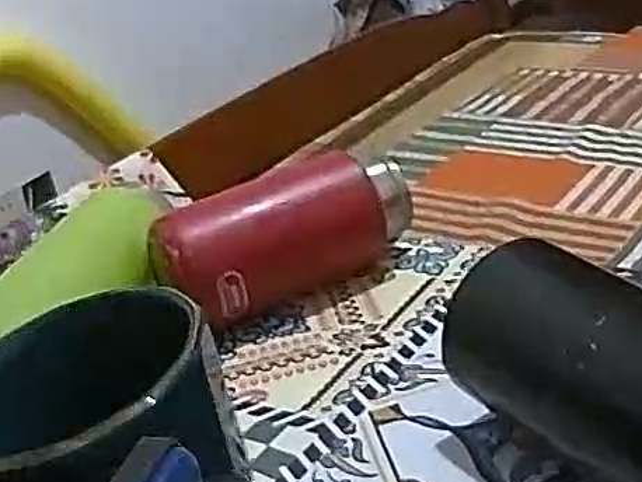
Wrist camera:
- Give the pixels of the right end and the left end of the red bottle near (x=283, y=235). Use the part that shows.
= (x=406, y=183) and (x=162, y=289)
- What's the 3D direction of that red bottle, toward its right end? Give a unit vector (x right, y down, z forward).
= (0.86, -0.38, 0.35)
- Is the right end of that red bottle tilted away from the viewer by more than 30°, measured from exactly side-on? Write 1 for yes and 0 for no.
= 0
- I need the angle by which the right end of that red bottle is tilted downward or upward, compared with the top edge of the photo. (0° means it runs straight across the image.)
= Upward by 23°
